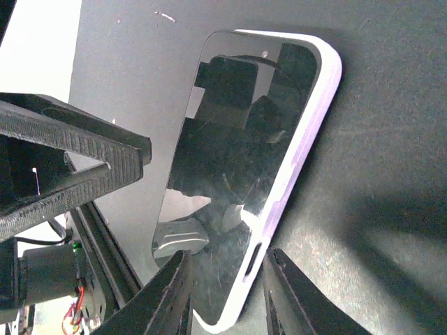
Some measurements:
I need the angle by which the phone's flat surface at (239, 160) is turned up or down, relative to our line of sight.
4 degrees up
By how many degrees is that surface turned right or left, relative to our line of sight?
45 degrees left
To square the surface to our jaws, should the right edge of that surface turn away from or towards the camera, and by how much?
turn it 48 degrees away from the camera
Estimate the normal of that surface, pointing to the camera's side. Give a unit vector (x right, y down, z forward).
[-0.75, -0.03, -0.66]
